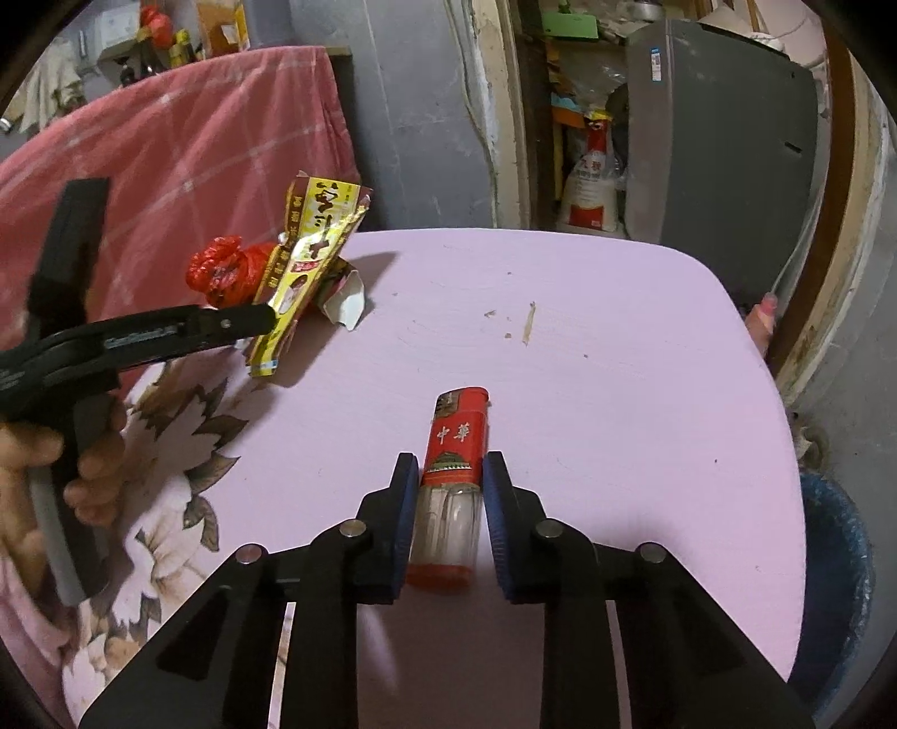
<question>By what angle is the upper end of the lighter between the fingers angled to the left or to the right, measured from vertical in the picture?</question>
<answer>right by 7 deg</answer>
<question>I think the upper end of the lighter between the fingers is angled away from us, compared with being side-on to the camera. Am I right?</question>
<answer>yep</answer>
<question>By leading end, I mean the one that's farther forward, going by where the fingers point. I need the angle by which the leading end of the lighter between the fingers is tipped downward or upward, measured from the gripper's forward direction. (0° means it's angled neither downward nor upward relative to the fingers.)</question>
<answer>up by 29 deg</answer>
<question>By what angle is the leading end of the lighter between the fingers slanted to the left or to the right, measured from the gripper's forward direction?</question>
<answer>right by 8 deg</answer>
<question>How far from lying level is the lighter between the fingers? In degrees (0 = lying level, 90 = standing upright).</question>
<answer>3 deg</answer>
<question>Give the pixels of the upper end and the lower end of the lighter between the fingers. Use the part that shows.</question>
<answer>(464, 384) and (438, 592)</answer>
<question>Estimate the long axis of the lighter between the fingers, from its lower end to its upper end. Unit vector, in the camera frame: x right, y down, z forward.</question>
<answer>[0.11, -0.67, 0.74]</answer>
